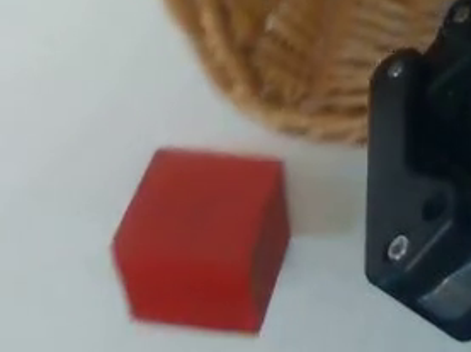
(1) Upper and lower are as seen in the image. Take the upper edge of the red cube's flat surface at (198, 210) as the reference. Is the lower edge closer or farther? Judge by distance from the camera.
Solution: Closer
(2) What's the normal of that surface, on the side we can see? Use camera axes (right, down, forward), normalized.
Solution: (-0.07, -0.61, -0.79)
